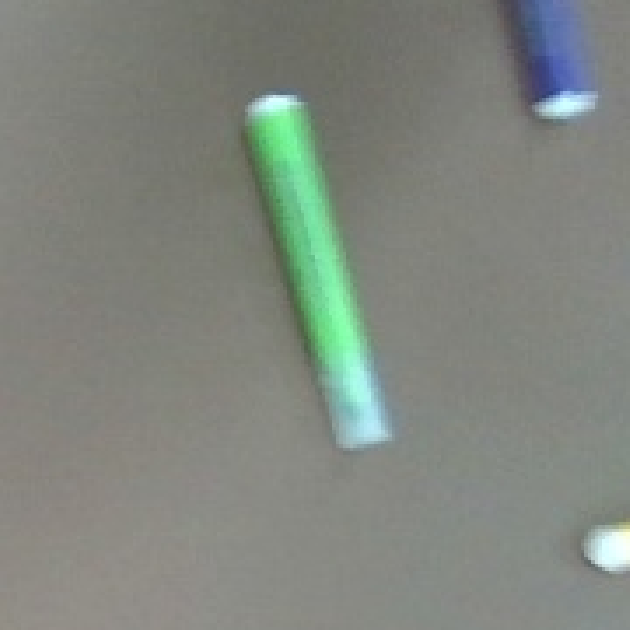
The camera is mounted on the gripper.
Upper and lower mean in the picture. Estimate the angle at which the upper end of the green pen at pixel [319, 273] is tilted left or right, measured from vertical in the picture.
15° left
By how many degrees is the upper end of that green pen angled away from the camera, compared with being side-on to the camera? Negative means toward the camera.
6
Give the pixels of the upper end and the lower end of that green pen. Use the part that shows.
[269, 93] and [367, 446]
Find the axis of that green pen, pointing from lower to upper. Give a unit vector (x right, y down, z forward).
(-0.31, -0.95, 0.09)
